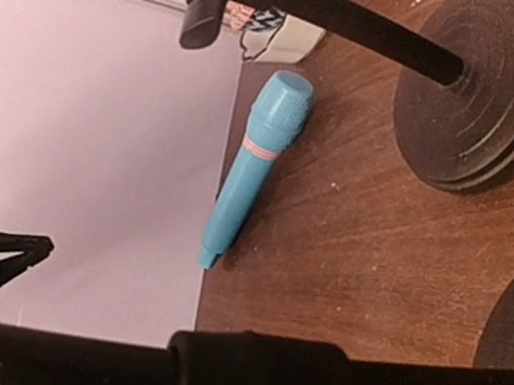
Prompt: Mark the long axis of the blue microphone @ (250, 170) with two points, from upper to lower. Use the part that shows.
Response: (298, 75) and (202, 267)

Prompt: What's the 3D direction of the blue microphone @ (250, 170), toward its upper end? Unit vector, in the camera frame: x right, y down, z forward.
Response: [0.36, -0.68, -0.64]

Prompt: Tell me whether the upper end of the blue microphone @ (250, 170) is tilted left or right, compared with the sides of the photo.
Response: Right

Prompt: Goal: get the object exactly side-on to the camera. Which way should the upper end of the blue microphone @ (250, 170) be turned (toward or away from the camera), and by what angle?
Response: Turn it 40 degrees away from the camera

